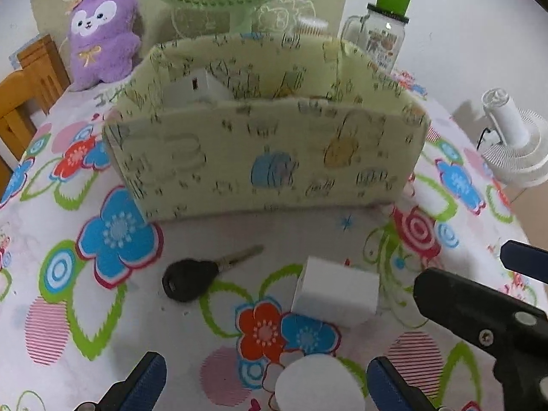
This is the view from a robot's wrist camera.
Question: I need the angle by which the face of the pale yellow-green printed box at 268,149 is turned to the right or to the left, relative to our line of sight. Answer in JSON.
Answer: {"direction": "right", "degrees": 9}

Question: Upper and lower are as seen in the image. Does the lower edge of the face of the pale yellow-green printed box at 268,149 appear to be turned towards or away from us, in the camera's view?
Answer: Away.

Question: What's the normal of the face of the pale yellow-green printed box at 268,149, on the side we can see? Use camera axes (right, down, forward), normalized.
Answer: x=0.13, y=0.78, z=-0.61

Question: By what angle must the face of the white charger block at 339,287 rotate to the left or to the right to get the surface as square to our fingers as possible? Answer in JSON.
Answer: {"turn": "left", "degrees": 2}

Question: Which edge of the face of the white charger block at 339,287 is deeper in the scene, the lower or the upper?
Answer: The upper edge.

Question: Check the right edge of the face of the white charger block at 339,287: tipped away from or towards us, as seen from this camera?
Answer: Away.

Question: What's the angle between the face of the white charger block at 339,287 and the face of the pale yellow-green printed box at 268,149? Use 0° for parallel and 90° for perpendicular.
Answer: 90°.

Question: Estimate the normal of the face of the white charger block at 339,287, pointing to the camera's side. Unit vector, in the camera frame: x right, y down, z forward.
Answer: x=0.08, y=-0.62, z=-0.78

